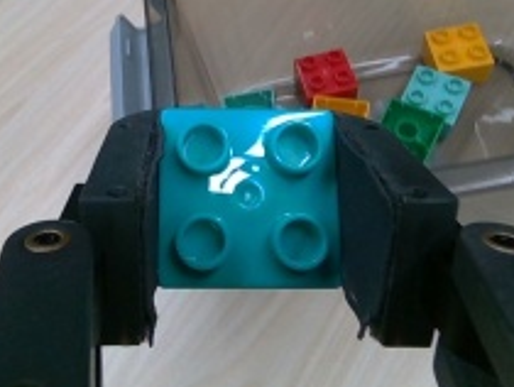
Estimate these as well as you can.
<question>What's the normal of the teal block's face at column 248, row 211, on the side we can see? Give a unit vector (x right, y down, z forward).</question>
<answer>x=0.11, y=-0.07, z=-0.99</answer>
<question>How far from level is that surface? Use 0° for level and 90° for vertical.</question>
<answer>23 degrees</answer>
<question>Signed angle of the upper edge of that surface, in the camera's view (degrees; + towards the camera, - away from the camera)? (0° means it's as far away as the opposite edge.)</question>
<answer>-2</answer>
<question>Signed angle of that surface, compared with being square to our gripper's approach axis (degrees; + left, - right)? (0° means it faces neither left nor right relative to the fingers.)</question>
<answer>0</answer>
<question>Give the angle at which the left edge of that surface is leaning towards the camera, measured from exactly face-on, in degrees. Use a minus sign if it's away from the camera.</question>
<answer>6</answer>
